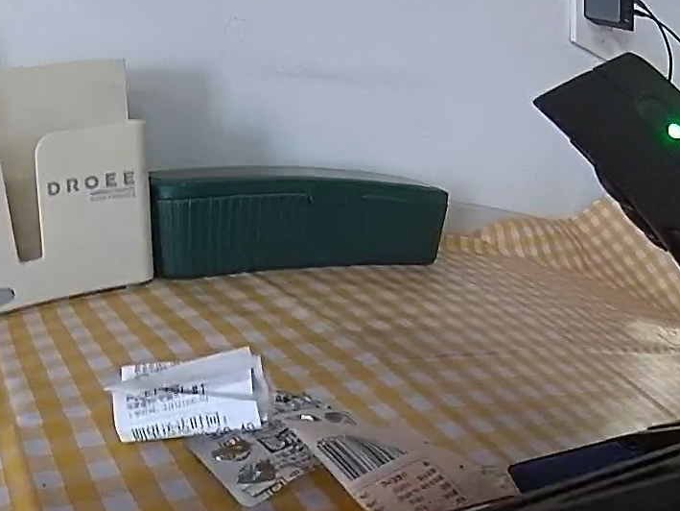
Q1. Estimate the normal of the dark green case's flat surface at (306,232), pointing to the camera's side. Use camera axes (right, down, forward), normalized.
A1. [0.60, 0.25, -0.76]

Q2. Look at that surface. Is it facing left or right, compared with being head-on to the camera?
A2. right

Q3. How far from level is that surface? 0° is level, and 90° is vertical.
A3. 89°

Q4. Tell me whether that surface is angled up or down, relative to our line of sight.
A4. down

